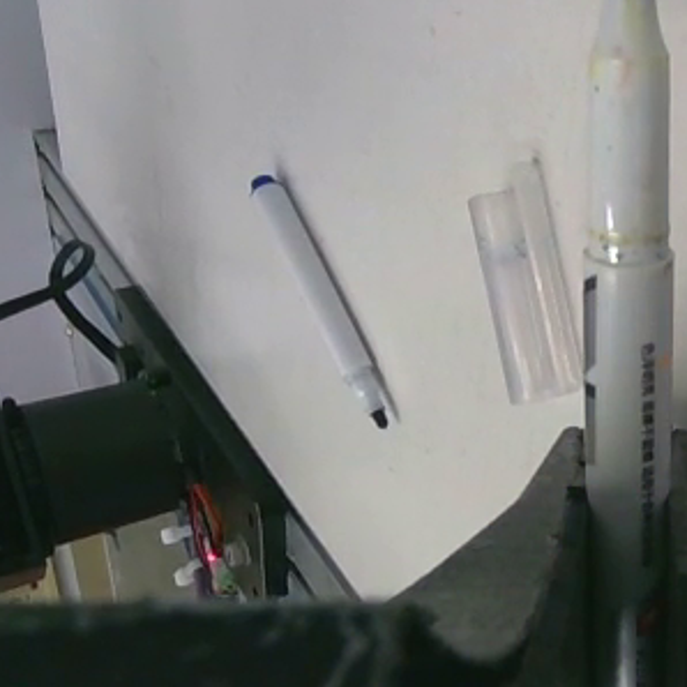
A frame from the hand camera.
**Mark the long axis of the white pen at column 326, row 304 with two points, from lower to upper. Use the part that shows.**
column 387, row 426 and column 263, row 175

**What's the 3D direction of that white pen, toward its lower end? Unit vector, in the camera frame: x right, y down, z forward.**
[0.38, 0.81, -0.45]

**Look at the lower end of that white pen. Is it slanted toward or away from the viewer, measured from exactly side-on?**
Toward the viewer

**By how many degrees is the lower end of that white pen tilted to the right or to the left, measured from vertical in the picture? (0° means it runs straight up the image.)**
26° to the right

